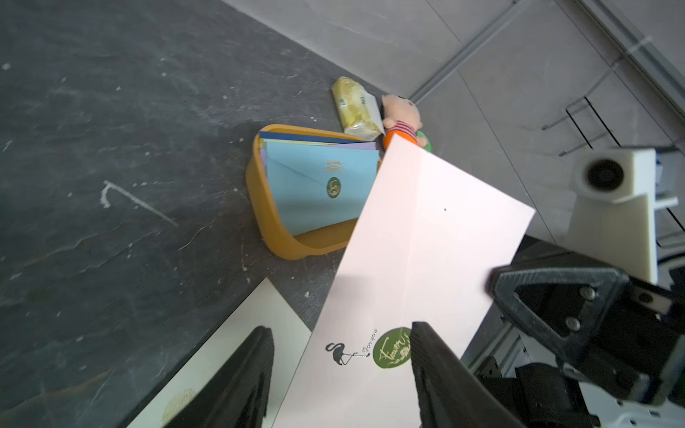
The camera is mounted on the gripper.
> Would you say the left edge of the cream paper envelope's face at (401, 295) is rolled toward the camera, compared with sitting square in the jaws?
yes
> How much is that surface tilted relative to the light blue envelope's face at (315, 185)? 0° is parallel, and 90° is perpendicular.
34 degrees
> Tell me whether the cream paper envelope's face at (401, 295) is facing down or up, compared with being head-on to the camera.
down
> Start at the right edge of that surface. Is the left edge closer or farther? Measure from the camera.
closer
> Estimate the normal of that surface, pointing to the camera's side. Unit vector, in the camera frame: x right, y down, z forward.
(0.20, 0.24, -0.95)
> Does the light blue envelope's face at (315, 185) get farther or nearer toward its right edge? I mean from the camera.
farther
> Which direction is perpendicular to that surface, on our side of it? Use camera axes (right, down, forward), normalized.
(0.72, 0.18, -0.68)
